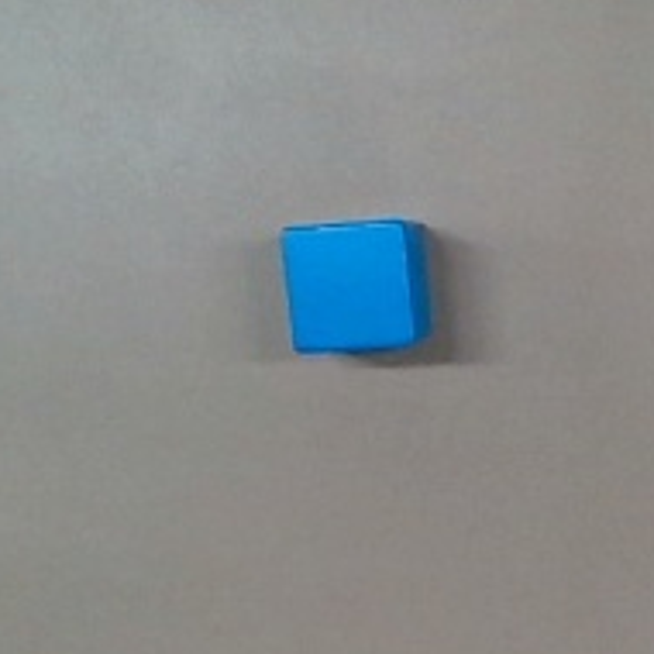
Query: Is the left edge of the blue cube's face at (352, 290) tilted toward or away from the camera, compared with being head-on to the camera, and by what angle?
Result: Away from the camera by 11 deg.
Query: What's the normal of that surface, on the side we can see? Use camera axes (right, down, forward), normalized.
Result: x=-0.21, y=0.03, z=-0.98
